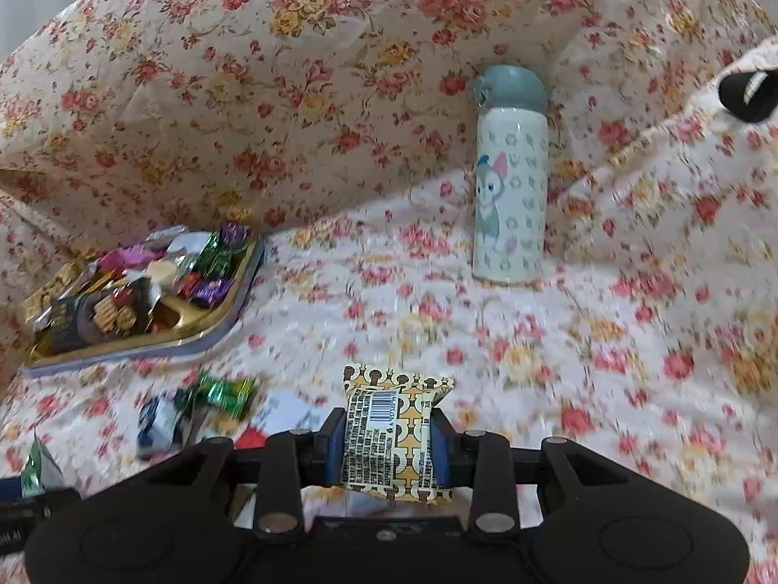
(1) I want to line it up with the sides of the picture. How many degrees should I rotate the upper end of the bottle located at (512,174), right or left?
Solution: turn it 2° left
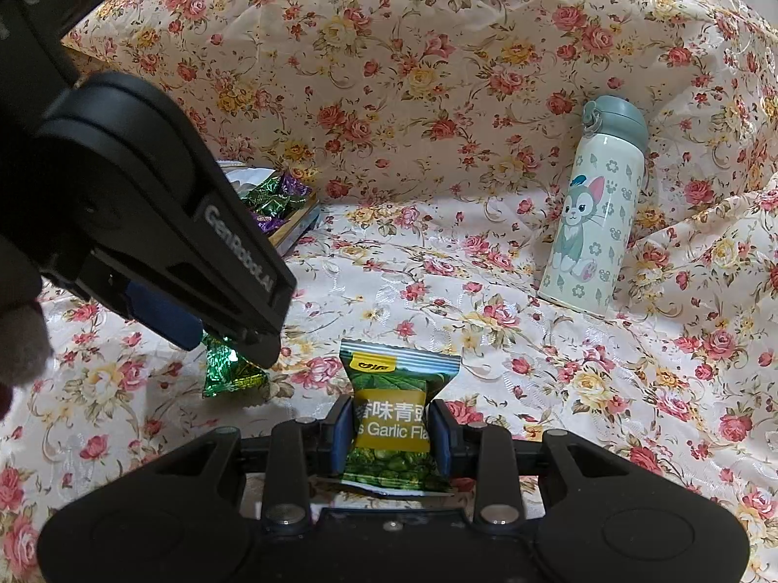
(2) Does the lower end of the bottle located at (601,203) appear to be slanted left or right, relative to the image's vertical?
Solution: left
